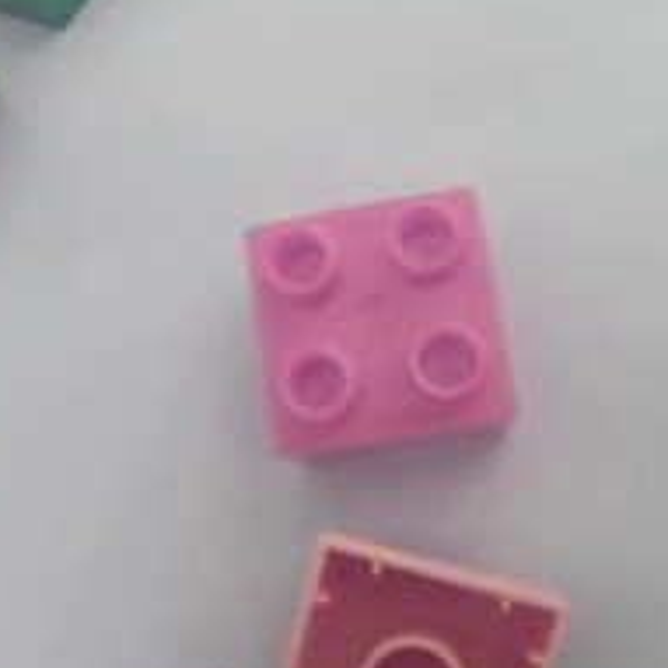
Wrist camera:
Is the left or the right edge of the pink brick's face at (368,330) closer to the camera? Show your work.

Normal (right, down, forward): (-0.19, -0.22, -0.96)
Result: Right

